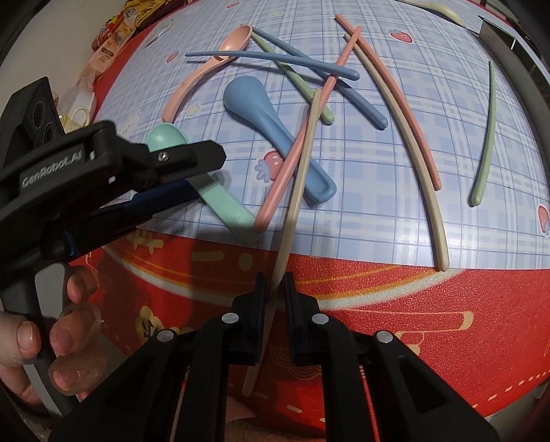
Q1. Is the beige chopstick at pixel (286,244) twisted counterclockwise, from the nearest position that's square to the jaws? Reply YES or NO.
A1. NO

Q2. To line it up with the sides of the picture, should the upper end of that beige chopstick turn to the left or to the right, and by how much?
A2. turn it left by 13°

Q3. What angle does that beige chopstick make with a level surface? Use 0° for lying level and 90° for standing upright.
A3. 4°

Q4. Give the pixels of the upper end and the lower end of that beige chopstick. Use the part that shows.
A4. (318,88) and (248,396)

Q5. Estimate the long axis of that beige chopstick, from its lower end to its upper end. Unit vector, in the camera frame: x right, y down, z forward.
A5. (0.22, -0.98, 0.02)

